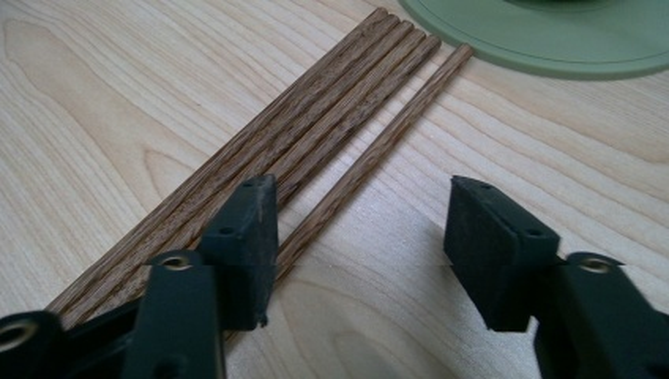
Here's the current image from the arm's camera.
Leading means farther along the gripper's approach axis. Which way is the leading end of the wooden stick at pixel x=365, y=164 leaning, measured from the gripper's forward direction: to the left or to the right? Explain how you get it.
Ends: upper x=469, y=46; lower x=270, y=272
Axis, lower to upper (right, down, forward): x=0.62, y=-0.69, z=0.37
Fingers: x=-0.01, y=-0.31, z=0.95
Result: To the right.
